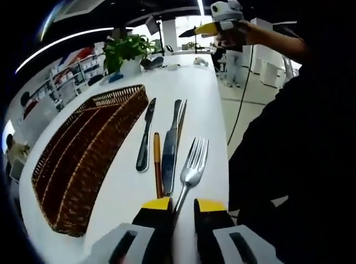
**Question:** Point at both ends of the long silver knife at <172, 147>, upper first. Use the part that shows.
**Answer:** <181, 99> and <163, 195>

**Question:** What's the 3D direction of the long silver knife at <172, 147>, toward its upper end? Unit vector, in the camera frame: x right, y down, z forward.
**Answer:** x=0.11, y=-0.65, z=0.75

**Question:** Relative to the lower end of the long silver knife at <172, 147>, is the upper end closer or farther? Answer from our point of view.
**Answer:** Farther.

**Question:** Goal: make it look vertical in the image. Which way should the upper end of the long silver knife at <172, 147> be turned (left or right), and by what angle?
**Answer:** Turn it left by 11 degrees.

